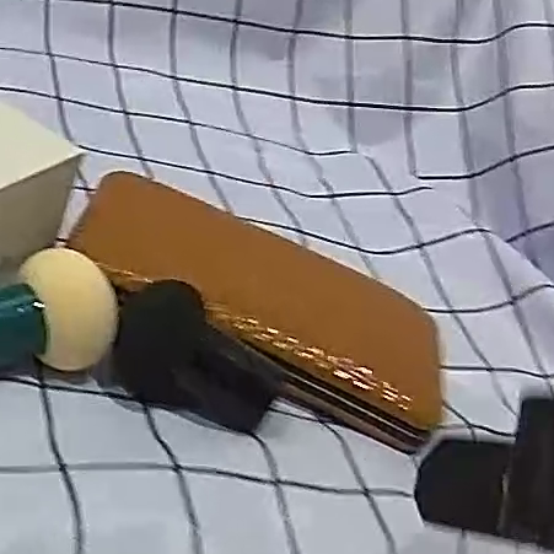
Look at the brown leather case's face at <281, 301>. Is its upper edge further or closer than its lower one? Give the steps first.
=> Normal (right, down, forward): [0.40, -0.75, -0.53]
Result: Further
